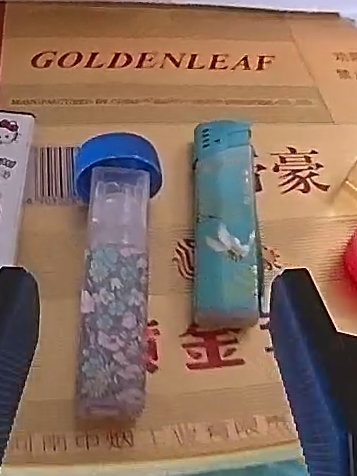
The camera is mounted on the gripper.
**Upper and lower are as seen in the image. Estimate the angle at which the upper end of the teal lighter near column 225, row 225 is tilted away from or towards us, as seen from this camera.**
34° away from us

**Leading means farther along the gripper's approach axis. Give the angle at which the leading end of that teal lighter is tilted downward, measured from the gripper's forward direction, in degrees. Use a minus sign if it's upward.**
-33

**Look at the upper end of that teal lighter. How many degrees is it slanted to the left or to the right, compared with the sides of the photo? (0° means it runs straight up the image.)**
2° to the left

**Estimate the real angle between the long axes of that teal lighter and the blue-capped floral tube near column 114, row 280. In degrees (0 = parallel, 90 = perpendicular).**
4°

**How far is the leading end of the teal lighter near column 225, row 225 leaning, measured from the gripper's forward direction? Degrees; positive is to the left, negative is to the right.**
-3

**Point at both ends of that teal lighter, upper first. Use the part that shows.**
column 221, row 120 and column 227, row 330

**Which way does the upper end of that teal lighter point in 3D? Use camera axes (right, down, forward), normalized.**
(0.02, -0.85, 0.52)

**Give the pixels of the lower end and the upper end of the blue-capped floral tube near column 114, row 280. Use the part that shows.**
column 113, row 426 and column 117, row 133

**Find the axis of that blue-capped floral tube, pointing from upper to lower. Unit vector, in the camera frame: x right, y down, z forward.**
(0.04, 0.86, -0.50)

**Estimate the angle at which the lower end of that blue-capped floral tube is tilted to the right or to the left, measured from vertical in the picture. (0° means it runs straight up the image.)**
1° to the left

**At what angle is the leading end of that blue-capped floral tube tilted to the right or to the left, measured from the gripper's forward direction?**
1° to the left

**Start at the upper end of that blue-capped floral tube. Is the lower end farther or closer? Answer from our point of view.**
closer

